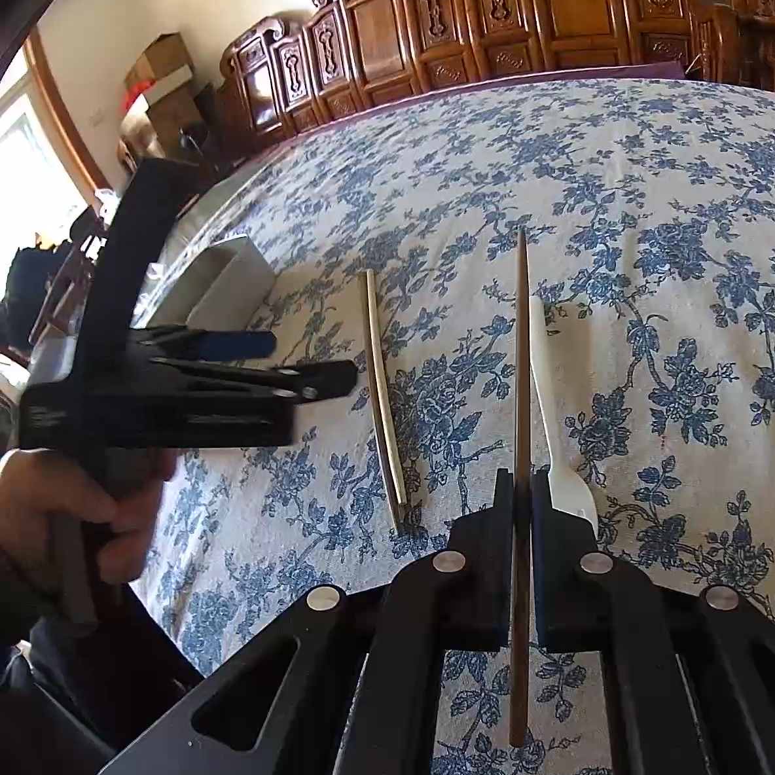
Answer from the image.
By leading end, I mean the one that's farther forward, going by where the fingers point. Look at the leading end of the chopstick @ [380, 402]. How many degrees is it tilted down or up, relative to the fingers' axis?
38 deg up

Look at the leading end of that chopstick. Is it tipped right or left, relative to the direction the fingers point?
left

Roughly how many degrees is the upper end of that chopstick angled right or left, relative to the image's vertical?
8 deg left

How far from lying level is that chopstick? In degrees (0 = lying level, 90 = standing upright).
1 deg

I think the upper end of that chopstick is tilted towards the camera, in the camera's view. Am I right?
no

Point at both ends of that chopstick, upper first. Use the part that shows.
[367, 270] and [403, 533]

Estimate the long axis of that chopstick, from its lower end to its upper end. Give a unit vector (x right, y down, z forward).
x=-0.11, y=-0.77, z=0.63

